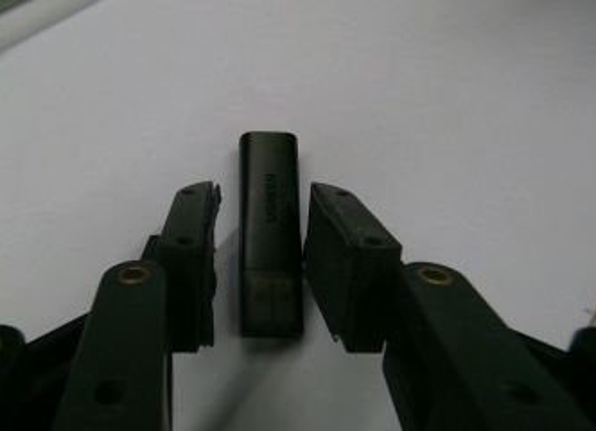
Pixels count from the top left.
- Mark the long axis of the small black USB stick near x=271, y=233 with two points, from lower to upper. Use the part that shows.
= x=271, y=337 and x=271, y=131
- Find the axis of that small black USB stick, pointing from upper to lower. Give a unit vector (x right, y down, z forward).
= [0.03, 0.90, -0.44]
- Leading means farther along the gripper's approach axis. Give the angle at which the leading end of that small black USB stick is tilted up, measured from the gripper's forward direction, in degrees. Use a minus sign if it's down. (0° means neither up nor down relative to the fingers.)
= 47
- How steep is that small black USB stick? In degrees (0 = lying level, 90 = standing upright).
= 3 degrees
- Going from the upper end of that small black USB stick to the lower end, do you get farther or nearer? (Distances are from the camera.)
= nearer
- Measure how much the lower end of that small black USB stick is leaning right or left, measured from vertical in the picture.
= 0 degrees
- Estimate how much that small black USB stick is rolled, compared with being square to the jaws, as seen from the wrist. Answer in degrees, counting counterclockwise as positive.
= -3
